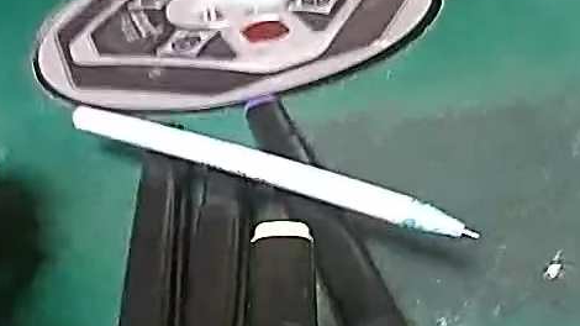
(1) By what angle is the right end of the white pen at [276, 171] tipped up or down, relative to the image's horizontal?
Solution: 17° down
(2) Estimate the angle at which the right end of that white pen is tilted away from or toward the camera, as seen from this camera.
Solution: 33° toward the camera
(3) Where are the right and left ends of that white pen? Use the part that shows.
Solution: [478, 236] and [72, 115]
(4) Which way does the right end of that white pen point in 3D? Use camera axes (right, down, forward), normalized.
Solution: (0.83, 0.25, -0.50)
